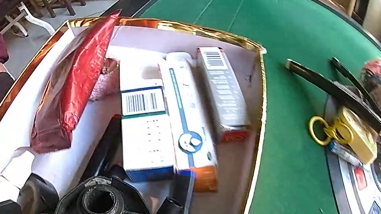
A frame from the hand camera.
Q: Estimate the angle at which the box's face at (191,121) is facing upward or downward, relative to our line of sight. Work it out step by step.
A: Normal (right, down, forward): (0.18, -0.58, -0.80)
Result: Up by 32 degrees
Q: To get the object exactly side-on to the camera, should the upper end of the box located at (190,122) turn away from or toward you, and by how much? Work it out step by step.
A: Ends: upper (170,53); lower (204,192)
Axis, lower to upper (right, down, forward): (-0.21, -0.82, 0.54)
Result: Turn it toward me by 33 degrees
